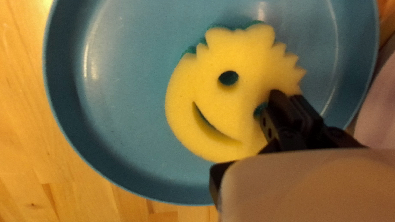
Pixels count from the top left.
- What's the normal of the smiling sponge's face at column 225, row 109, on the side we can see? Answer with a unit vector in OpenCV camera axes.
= [-0.06, 0.35, -0.93]
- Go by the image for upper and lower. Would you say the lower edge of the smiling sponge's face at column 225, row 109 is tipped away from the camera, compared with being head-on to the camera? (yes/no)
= Yes
